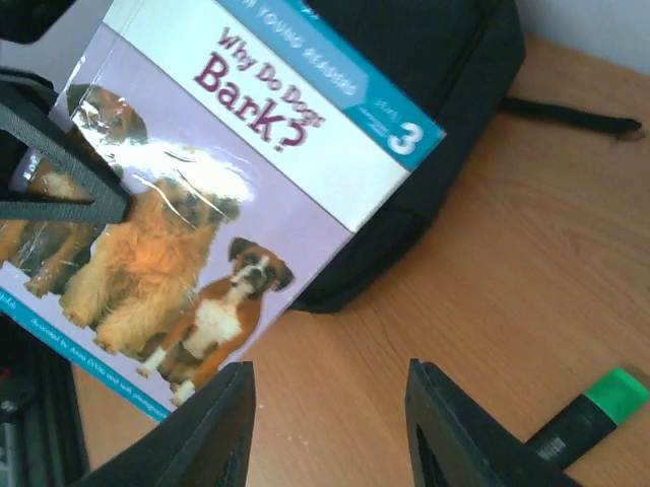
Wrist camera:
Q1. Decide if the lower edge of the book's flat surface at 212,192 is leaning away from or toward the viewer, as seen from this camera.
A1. away from the viewer

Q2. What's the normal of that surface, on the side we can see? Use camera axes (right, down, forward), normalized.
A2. [-0.03, 0.28, -0.96]

